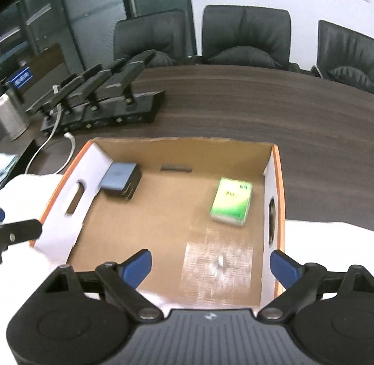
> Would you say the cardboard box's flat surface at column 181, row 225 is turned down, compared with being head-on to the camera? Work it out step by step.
Normal (right, down, forward): [-0.15, -0.60, -0.79]
Result: no
